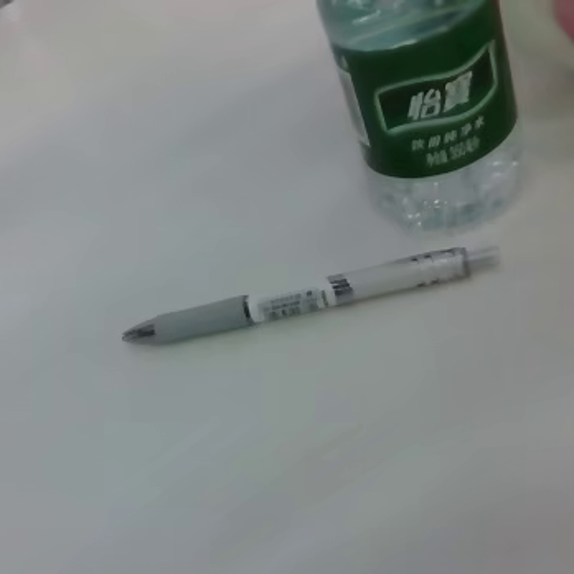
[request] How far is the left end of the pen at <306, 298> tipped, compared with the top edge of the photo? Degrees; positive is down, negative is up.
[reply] 13
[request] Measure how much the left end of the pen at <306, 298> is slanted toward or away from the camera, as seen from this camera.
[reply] 12 degrees away.
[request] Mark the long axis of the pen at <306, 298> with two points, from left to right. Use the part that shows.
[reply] <123, 340> and <499, 253>
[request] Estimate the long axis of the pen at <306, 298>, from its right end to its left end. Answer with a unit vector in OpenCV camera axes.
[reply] (-0.95, 0.22, 0.22)
